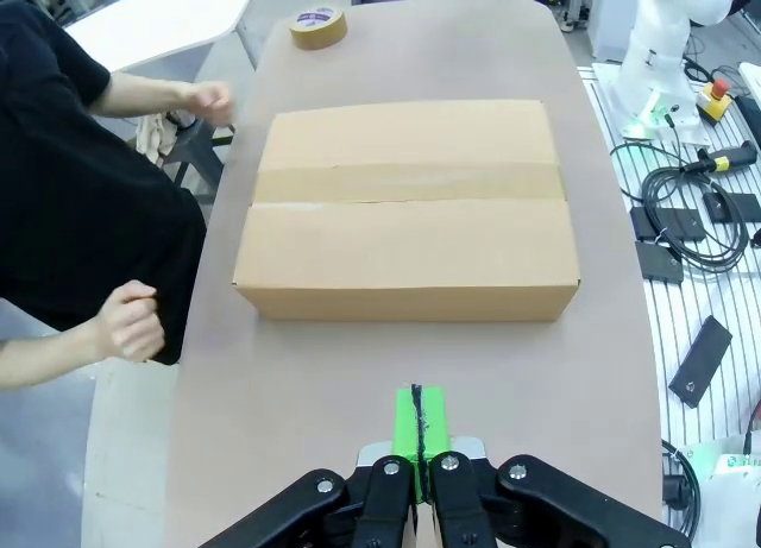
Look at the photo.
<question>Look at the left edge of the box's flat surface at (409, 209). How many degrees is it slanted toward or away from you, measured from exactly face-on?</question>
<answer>Away from me by 5 degrees</answer>
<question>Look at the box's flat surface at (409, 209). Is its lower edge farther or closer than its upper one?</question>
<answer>Closer</answer>
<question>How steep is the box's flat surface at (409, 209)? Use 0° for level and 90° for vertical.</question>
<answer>1 degree</answer>
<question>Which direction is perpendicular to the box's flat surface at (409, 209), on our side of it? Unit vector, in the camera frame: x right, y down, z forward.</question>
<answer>(-0.14, -0.41, -0.90)</answer>
